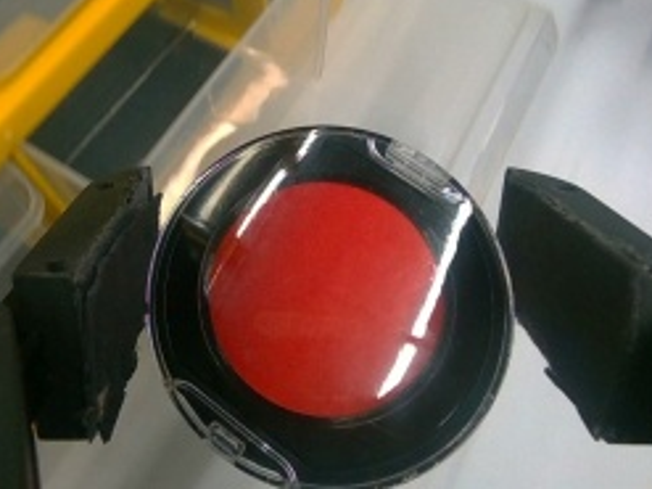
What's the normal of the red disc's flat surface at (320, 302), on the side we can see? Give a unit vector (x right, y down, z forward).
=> x=0.09, y=-0.28, z=-0.96
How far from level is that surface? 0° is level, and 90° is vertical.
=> 6°
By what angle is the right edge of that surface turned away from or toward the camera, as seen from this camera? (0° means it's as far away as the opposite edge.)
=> 5° away from the camera
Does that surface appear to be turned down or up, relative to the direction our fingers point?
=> up
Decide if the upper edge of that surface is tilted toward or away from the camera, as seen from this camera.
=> away from the camera
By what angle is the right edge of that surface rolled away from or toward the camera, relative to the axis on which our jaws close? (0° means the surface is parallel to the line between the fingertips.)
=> 0°
